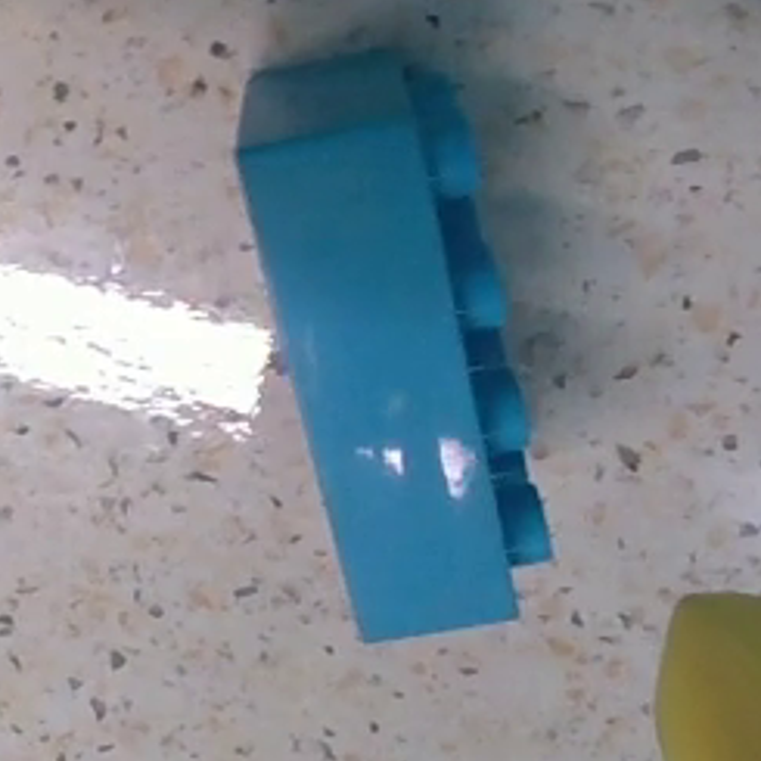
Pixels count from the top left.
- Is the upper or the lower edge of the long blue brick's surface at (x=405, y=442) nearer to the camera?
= the upper edge
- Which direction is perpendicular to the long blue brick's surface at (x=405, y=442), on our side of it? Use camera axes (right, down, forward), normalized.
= x=0.03, y=0.49, z=-0.87
